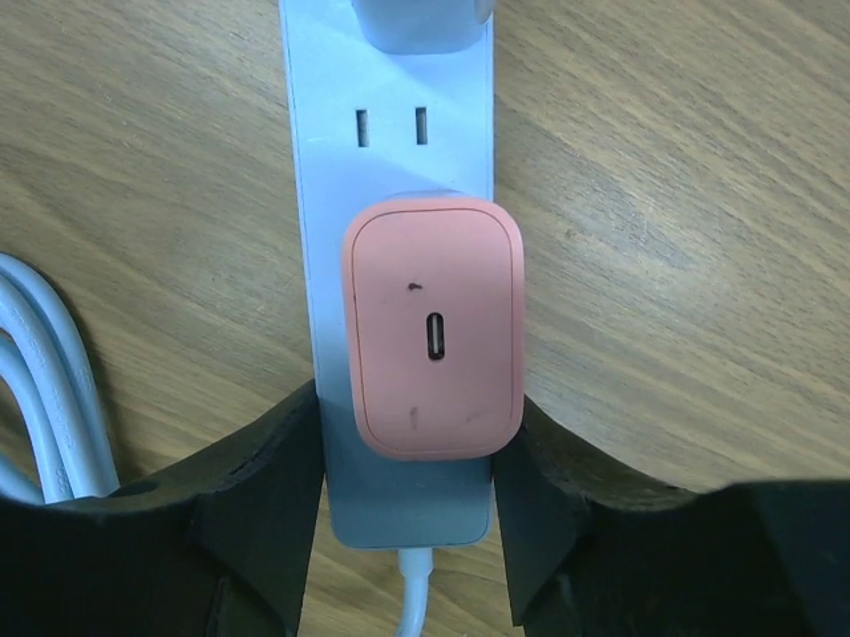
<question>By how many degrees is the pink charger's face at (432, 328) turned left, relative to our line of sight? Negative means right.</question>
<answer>1</answer>
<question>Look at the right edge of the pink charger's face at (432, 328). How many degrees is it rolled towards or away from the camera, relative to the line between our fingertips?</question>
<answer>towards by 1°</answer>
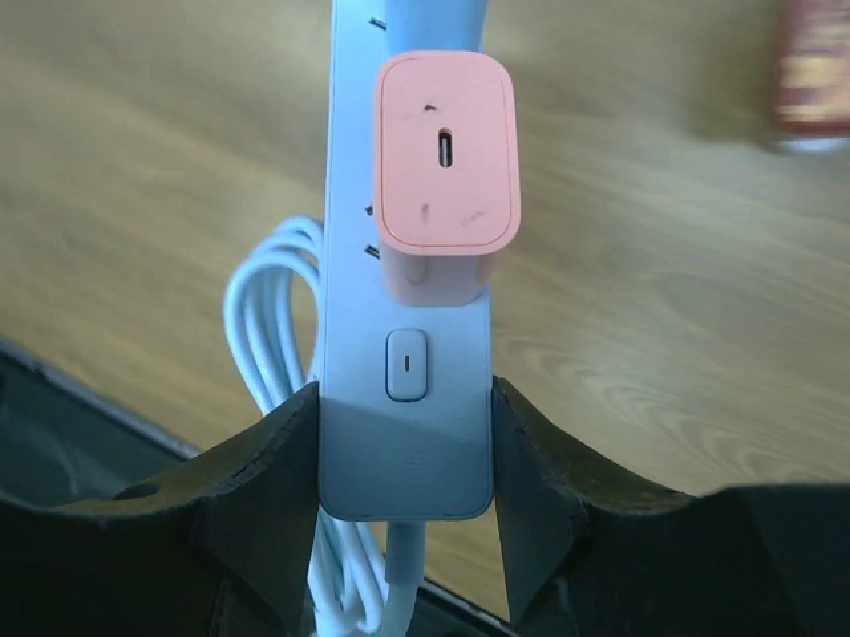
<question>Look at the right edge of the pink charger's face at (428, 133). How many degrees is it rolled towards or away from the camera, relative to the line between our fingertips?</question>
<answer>away by 1°</answer>
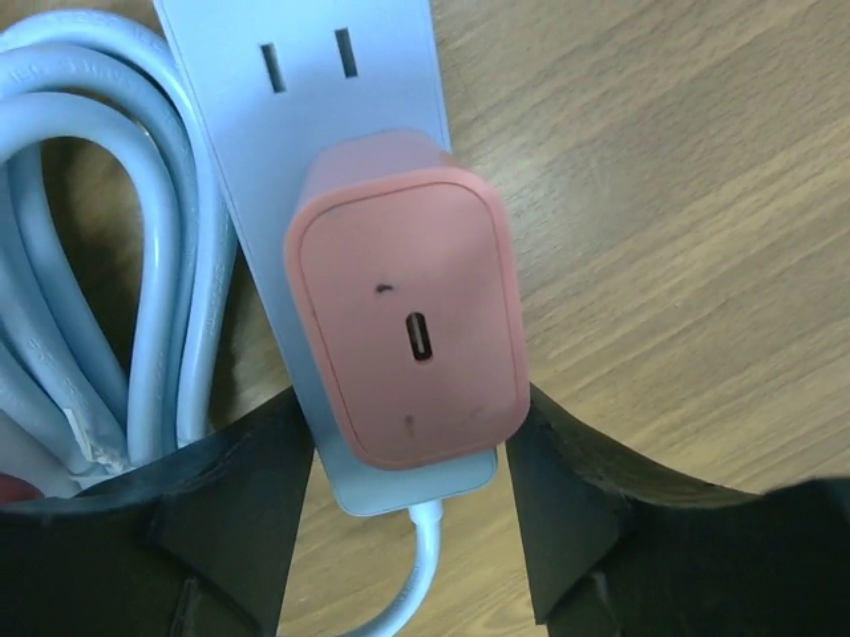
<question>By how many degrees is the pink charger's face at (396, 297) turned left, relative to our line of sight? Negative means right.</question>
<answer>-2</answer>
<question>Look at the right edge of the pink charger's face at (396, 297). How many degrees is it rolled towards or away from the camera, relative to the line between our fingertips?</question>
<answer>away by 5°</answer>
